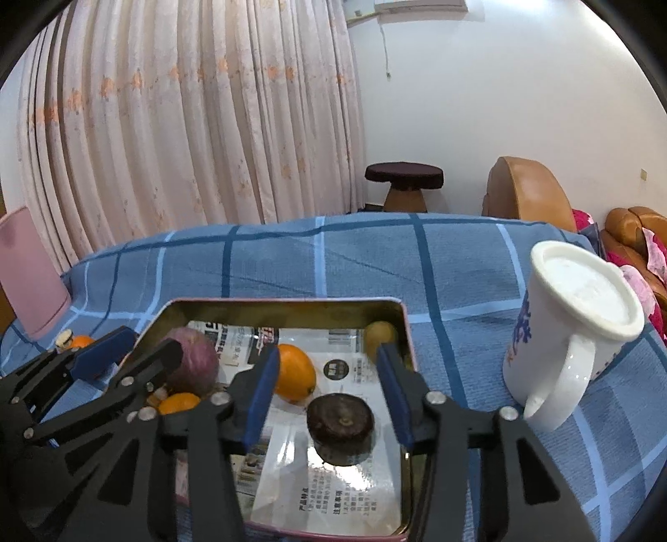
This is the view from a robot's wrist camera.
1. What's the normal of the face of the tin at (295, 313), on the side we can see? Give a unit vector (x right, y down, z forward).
x=-0.07, y=0.58, z=-0.81
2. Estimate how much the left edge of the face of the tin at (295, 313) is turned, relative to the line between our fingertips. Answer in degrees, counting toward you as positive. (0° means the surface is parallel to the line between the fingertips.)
-5
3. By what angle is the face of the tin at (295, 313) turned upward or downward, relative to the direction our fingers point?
24° down
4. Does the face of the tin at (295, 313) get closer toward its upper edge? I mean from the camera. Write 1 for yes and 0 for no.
1
